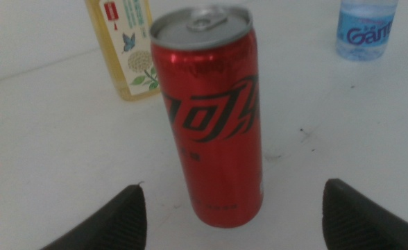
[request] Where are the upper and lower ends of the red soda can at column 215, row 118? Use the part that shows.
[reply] column 205, row 5 and column 226, row 227
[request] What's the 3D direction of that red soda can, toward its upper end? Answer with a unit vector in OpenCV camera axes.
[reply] [-0.10, -0.82, -0.56]
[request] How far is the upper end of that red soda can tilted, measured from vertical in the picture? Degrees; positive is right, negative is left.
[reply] -5
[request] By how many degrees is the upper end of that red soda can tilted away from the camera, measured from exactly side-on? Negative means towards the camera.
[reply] -38
